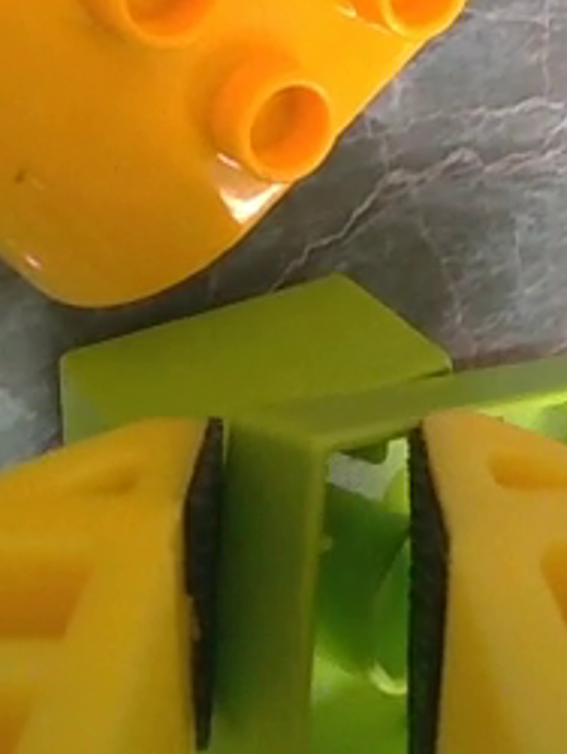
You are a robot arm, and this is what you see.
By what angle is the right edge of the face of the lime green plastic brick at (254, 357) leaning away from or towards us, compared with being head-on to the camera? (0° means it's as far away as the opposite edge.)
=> towards us by 4 degrees
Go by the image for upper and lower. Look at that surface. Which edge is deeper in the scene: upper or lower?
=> the upper edge
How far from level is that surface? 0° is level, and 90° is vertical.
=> 85 degrees
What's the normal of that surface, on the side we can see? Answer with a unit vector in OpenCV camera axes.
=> (-0.03, -0.87, -0.50)
